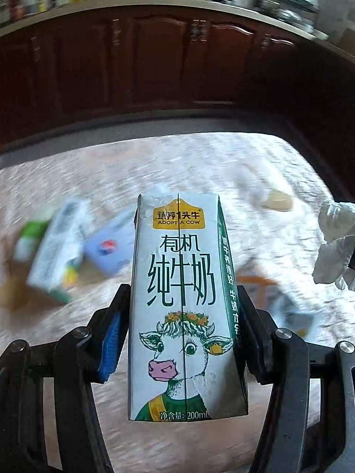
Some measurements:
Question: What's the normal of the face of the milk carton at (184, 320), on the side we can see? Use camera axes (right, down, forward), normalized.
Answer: (0.03, -0.53, -0.85)

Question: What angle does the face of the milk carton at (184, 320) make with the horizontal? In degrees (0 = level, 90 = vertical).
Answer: 3 degrees

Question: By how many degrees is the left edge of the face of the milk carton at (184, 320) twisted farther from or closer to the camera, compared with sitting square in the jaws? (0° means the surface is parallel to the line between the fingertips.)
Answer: 2 degrees closer

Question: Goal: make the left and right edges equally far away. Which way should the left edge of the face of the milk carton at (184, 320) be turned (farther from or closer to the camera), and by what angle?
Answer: Turn it 3 degrees farther from the camera

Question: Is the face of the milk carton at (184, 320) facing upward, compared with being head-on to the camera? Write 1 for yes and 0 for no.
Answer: 1

